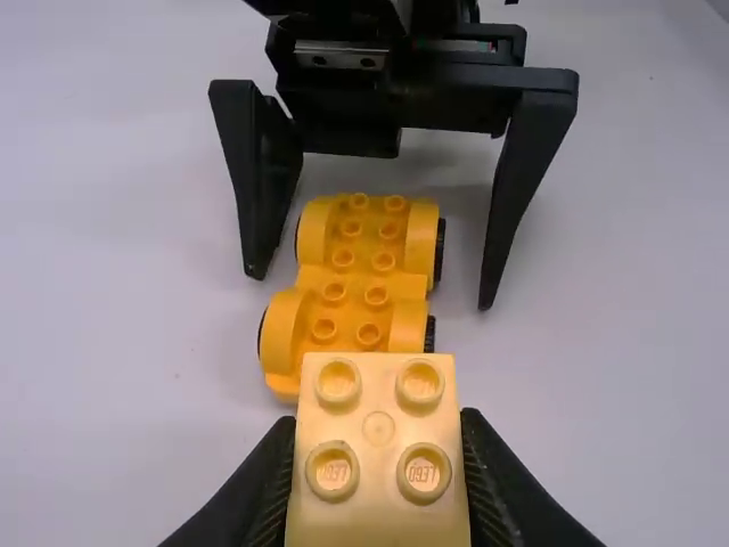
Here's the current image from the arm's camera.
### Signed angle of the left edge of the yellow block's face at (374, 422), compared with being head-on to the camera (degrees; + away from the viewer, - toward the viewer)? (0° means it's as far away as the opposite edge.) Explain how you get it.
Normal (right, down, forward): (-0.06, -0.52, -0.85)
Result: 2

